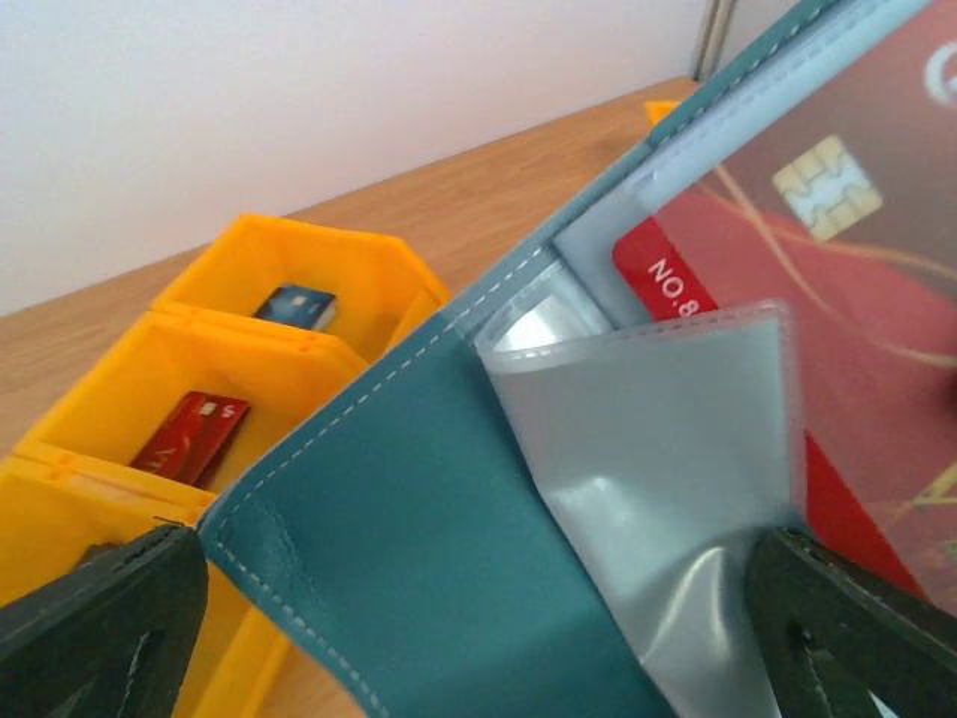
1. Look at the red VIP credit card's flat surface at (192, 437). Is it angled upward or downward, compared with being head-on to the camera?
up
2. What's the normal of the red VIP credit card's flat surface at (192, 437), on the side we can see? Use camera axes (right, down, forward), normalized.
(-0.01, -0.68, -0.74)
